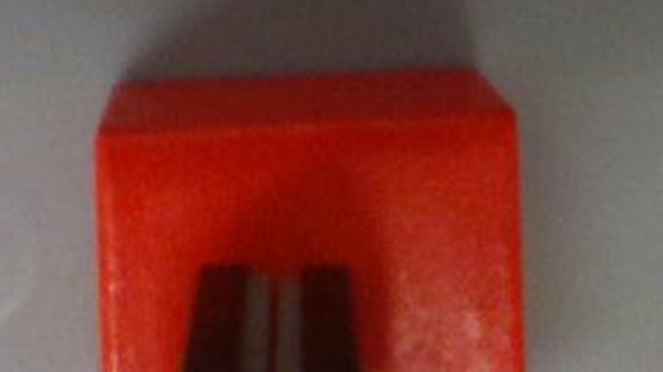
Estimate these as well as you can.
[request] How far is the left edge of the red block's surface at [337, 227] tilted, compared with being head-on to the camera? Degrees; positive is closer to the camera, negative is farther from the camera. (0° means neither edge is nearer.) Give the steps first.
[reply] Normal (right, down, forward): [0.09, 0.30, -0.95]
Result: 6
